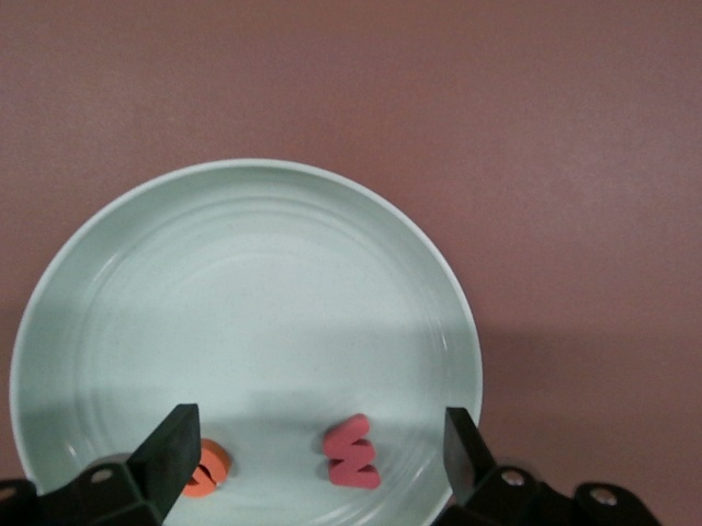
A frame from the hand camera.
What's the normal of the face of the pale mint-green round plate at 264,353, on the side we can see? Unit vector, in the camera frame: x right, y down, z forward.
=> x=0.08, y=0.05, z=-1.00
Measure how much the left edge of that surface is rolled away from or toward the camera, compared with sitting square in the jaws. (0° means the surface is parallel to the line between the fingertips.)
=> Toward the camera by 4 degrees.
